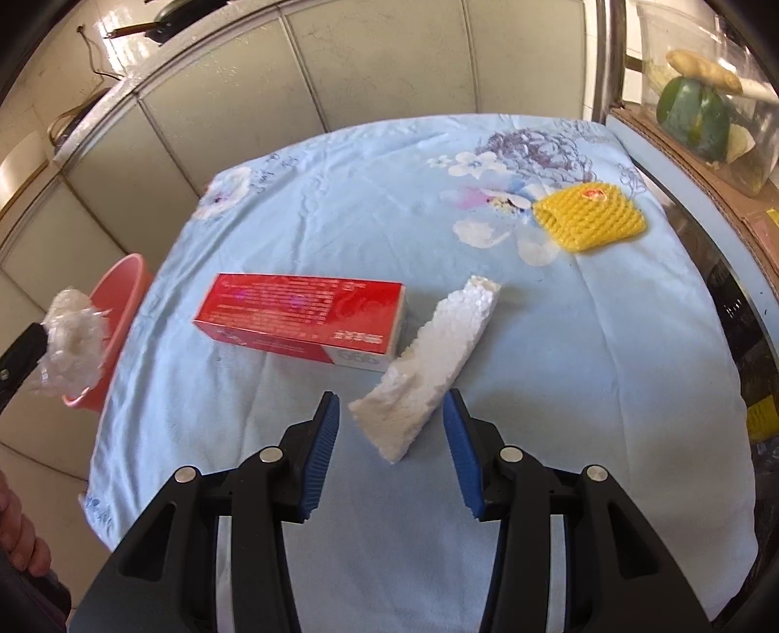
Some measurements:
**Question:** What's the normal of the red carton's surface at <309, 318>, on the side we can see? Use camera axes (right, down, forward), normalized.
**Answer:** (-0.18, -0.49, -0.86)

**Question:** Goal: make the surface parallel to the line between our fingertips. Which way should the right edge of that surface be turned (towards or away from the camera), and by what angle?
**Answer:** Turn it 10° away from the camera.

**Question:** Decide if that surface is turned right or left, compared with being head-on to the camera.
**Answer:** Left.

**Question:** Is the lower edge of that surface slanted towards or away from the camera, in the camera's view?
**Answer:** Towards.

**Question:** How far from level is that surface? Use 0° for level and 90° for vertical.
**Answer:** 3°.

